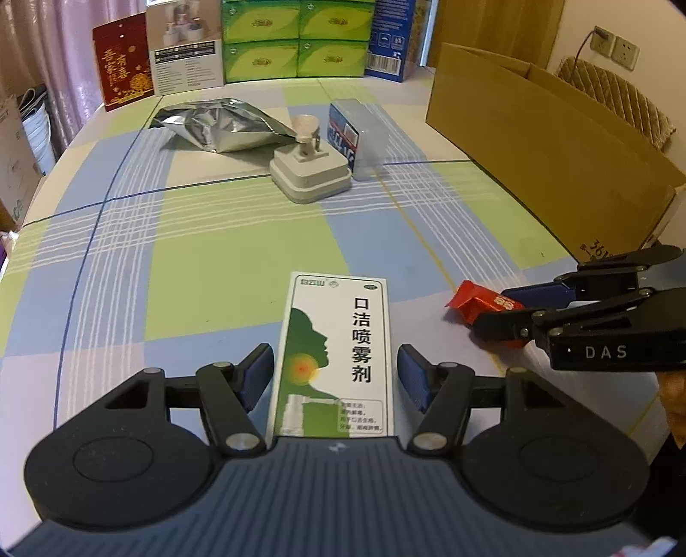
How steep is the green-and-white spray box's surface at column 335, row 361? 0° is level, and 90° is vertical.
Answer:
3 degrees.
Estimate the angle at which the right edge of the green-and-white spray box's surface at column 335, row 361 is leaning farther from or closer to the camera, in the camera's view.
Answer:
2 degrees farther from the camera.
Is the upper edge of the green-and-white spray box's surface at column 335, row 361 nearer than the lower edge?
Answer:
No.
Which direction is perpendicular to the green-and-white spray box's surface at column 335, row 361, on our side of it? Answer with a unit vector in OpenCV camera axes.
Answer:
x=0.05, y=-0.60, z=-0.80
